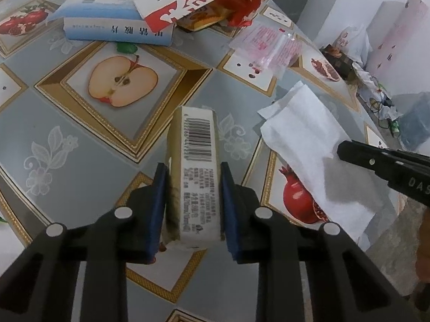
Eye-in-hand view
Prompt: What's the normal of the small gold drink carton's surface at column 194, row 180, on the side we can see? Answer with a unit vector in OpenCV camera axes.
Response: x=0.25, y=-0.47, z=-0.85

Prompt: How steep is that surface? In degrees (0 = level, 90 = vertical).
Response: 2°

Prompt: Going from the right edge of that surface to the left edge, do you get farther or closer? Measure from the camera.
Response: Closer

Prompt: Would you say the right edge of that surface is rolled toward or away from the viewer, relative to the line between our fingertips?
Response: Away

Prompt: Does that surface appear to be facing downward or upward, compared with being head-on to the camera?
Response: Up

